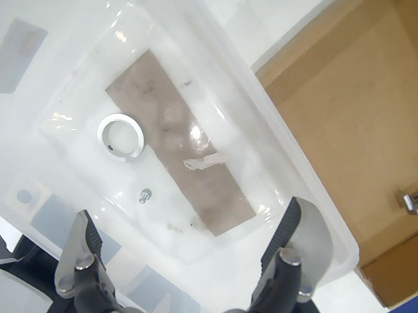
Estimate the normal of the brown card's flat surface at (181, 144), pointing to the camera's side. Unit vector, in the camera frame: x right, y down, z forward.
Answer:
x=0.10, y=0.22, z=-0.97
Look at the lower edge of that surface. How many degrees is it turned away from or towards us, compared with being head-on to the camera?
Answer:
9 degrees away
